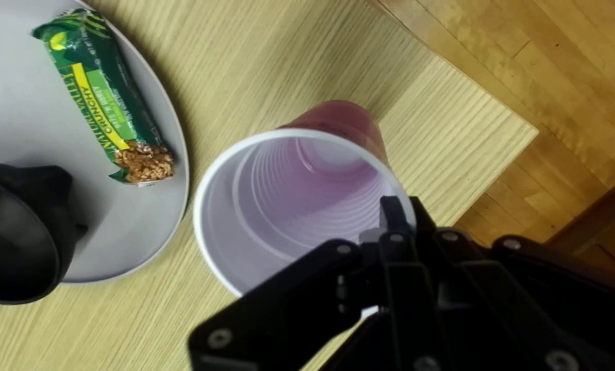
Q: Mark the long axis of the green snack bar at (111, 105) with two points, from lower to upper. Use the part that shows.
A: (155, 182) and (59, 13)
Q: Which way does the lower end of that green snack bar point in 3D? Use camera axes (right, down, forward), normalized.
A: [0.28, 0.84, 0.47]
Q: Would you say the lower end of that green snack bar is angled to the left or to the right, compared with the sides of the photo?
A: To the right
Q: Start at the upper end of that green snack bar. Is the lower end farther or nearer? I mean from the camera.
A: Farther
